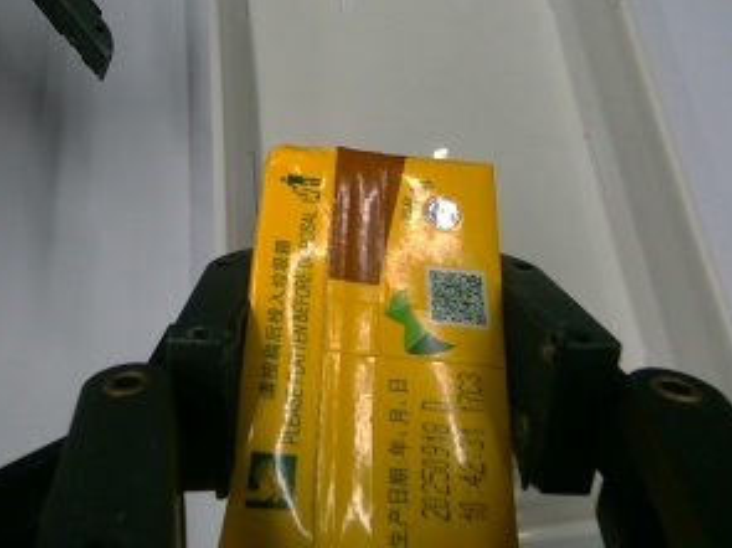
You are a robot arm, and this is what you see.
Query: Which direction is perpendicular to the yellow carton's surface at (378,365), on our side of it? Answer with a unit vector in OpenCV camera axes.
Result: [0.10, -0.33, -0.94]
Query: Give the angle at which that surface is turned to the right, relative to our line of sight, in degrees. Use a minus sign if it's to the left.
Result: 7
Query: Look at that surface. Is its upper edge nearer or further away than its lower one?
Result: further away
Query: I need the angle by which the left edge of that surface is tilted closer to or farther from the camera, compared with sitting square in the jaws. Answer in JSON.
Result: {"direction": "none", "degrees": 0}
